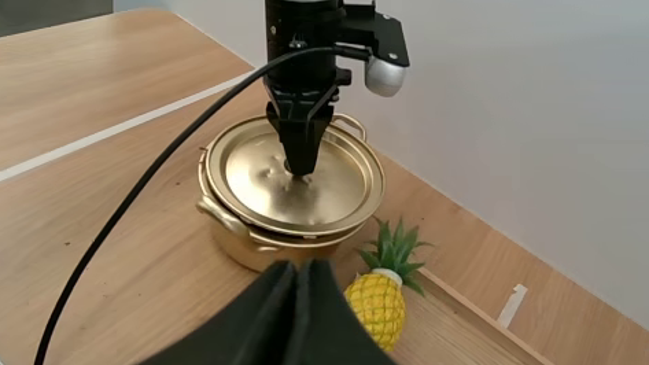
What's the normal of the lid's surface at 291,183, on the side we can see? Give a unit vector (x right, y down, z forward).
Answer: (0.25, -0.72, -0.64)
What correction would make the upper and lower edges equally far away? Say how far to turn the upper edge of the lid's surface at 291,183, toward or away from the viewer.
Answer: Turn it toward the viewer by 48°.
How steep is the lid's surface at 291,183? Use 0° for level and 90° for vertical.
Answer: 1°.
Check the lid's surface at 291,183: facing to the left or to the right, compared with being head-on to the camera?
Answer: To the right.
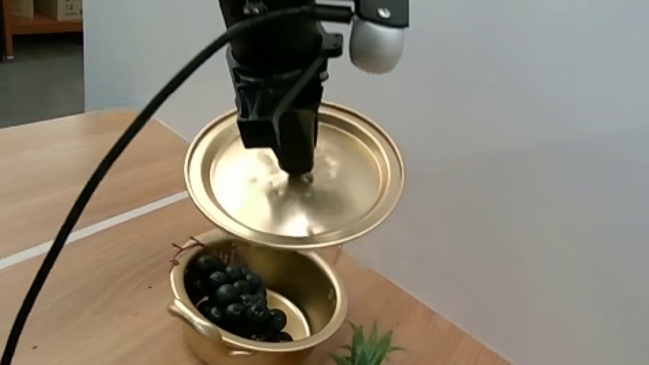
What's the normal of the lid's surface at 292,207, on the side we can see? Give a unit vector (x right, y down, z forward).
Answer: (0.14, -0.63, -0.76)
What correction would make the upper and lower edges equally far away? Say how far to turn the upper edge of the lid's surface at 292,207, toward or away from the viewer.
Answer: Turn it toward the viewer by 37°.
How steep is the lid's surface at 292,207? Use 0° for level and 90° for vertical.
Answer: 21°.
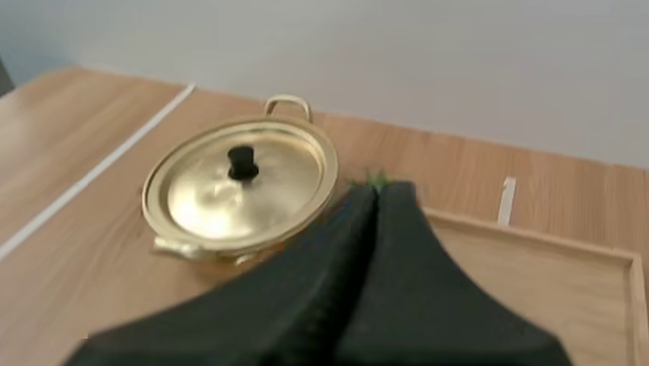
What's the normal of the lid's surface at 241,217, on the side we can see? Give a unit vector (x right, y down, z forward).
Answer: (-0.10, -0.72, -0.69)
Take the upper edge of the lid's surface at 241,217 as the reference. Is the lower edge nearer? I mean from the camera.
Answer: Yep.
